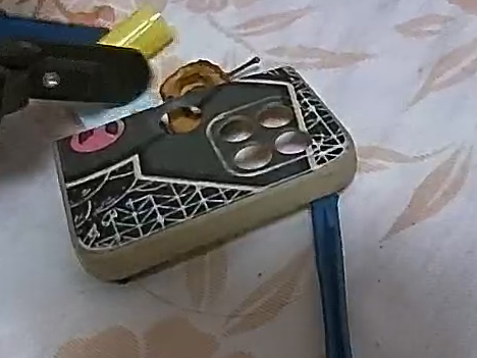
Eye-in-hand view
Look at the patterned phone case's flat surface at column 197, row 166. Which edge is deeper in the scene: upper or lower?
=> the upper edge
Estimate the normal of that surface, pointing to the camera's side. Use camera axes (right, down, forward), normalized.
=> x=-0.17, y=-0.70, z=-0.69
